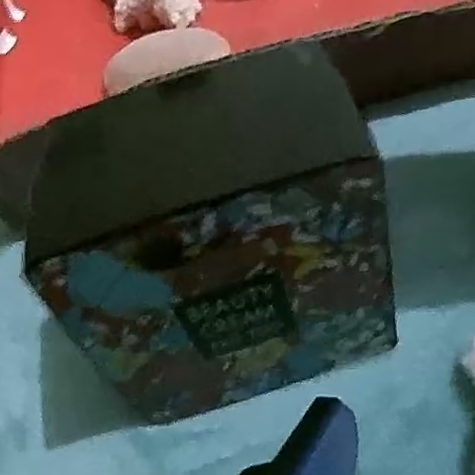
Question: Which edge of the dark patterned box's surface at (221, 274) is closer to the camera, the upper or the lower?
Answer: The upper edge

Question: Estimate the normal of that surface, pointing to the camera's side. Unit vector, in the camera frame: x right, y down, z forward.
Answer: x=0.15, y=0.71, z=-0.68

